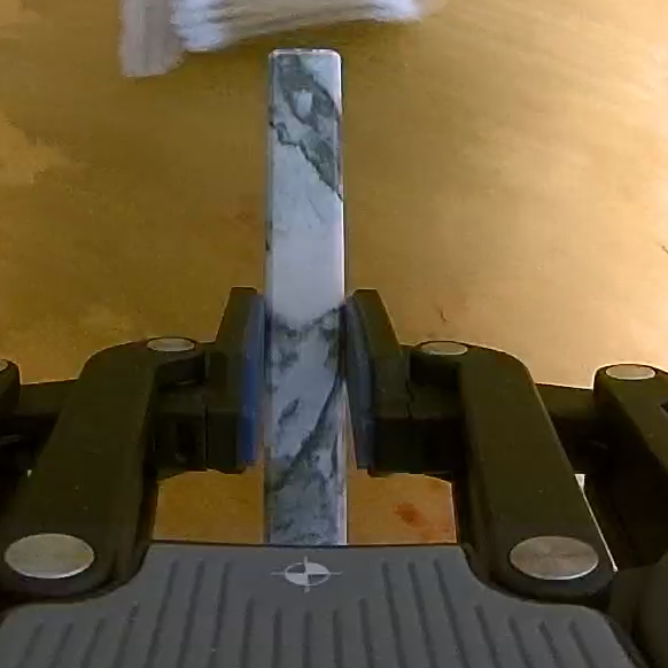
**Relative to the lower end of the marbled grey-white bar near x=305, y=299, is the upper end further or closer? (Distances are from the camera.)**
further

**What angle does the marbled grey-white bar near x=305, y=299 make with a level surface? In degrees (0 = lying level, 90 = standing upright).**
1 deg

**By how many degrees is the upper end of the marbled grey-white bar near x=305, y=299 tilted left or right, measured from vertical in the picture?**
0 deg

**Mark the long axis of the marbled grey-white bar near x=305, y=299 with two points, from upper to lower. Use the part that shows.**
x=305, y=50 and x=306, y=545

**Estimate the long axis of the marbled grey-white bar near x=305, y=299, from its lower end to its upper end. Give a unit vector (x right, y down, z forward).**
x=-0.01, y=-0.98, z=0.21

